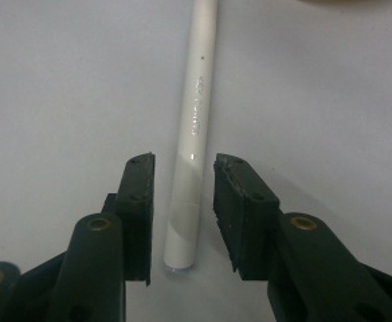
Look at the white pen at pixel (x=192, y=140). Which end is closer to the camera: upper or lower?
lower

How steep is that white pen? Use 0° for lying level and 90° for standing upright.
1 degree

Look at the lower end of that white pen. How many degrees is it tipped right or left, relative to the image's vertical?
left by 6 degrees

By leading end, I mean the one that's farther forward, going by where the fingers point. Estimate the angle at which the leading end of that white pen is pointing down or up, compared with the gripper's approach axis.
up by 61 degrees

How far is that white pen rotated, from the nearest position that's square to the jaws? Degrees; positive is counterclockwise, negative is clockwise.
-8

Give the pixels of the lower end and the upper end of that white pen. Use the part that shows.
(x=178, y=270) and (x=207, y=0)

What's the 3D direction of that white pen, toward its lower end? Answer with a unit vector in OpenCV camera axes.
x=-0.10, y=0.97, z=-0.22

